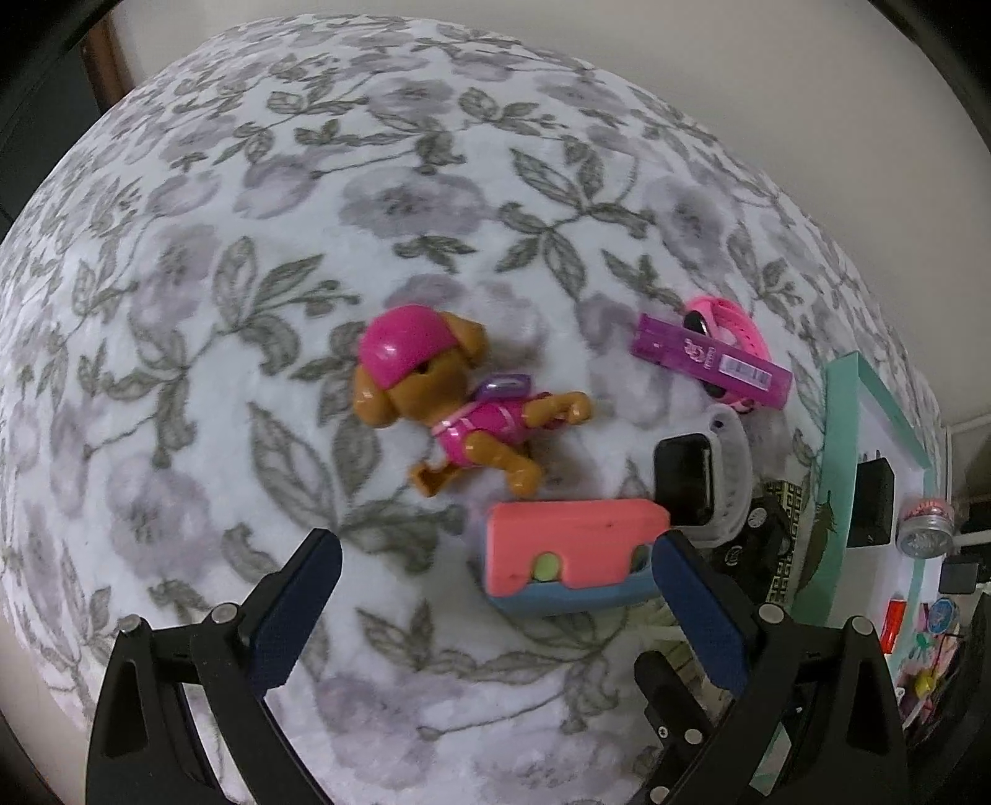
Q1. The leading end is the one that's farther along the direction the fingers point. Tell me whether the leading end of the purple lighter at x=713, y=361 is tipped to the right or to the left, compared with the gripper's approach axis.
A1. to the left

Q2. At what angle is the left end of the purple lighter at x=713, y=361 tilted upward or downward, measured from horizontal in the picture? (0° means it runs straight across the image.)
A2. 23 degrees upward

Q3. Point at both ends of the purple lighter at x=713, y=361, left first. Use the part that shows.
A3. x=635, y=332 and x=788, y=395

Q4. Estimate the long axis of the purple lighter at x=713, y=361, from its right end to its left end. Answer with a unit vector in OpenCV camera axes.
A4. [-0.89, -0.33, 0.31]

